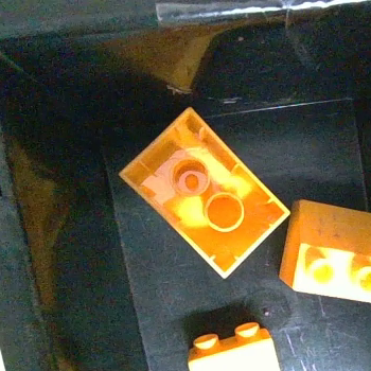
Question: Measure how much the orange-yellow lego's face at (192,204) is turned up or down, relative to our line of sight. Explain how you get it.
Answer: Normal (right, down, forward): (-0.08, 0.00, -1.00)
Result: Down by 3°

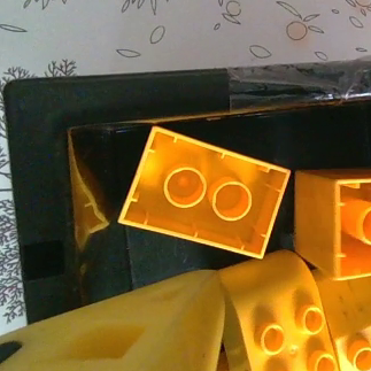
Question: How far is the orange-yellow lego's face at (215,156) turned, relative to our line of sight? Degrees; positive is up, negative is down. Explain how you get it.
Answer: Normal (right, down, forward): (0.11, 0.20, -0.97)
Result: -8

